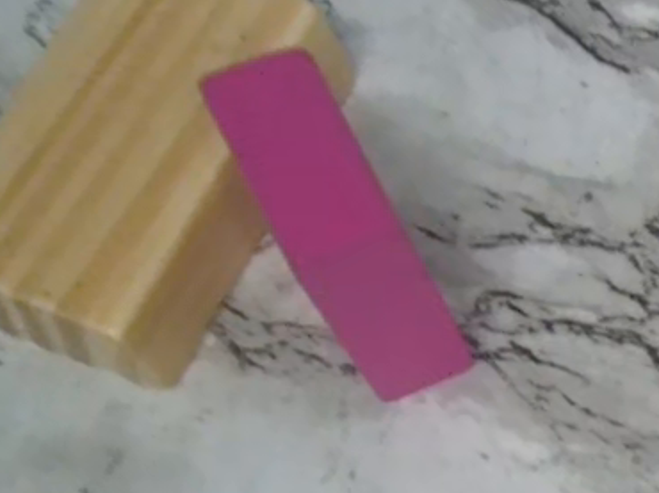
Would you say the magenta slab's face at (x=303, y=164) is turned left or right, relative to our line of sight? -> left
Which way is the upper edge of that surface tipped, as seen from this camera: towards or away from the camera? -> away
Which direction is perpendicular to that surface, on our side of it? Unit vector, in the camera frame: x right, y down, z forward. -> x=-0.34, y=-0.57, z=-0.75
